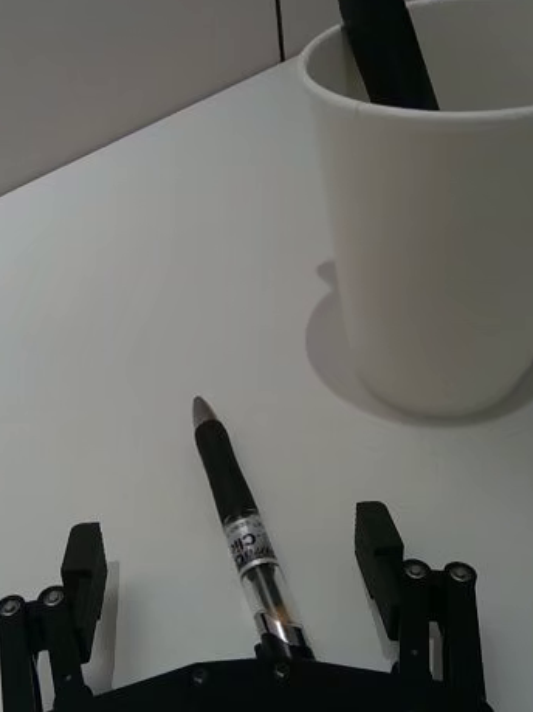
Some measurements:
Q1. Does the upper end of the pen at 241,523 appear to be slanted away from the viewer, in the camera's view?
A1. yes

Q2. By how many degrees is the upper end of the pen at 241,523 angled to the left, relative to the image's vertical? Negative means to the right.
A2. 21

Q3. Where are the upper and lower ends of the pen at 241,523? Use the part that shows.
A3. 194,398 and 295,664

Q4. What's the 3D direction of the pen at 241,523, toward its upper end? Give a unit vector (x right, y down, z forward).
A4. (-0.35, -0.67, 0.66)

